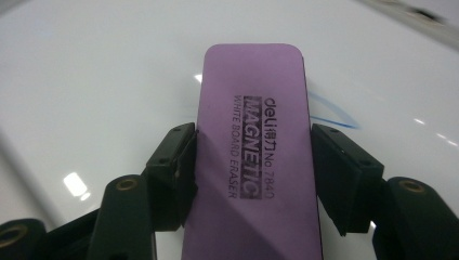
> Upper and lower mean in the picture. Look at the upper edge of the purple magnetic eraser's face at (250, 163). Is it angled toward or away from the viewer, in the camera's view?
Away.
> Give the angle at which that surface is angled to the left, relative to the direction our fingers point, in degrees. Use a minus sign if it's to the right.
4
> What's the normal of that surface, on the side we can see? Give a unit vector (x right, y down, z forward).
x=-0.04, y=-0.36, z=-0.93
